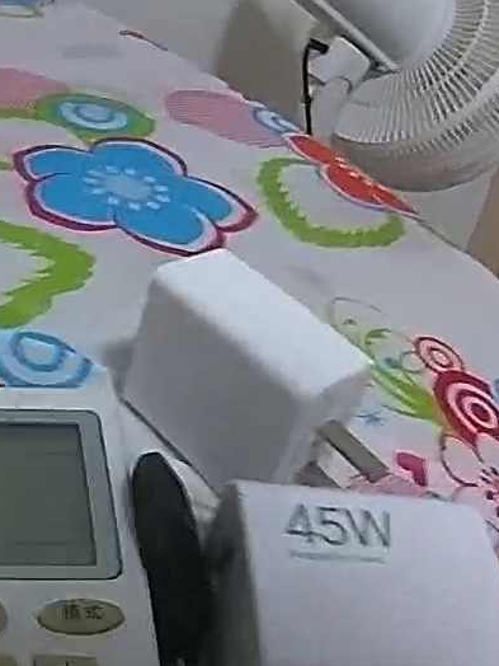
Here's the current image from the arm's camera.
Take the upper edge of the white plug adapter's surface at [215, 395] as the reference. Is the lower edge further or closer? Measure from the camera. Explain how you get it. Normal (right, down, forward): (-0.62, 0.27, -0.74)
Result: Further
